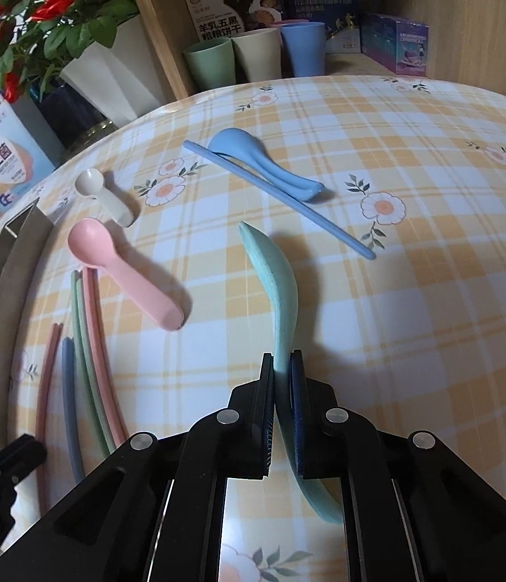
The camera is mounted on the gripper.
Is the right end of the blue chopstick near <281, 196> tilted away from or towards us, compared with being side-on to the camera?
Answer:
Towards.
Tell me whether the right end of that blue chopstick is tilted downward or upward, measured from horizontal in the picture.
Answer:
Down.
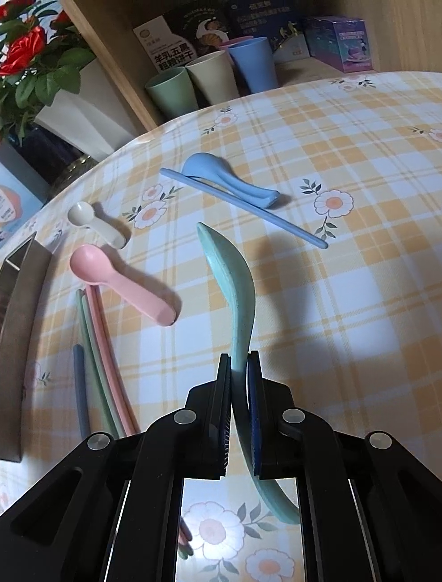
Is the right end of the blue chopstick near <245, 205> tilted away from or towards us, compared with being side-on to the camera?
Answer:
Towards.
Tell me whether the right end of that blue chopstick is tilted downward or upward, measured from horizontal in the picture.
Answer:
Down.
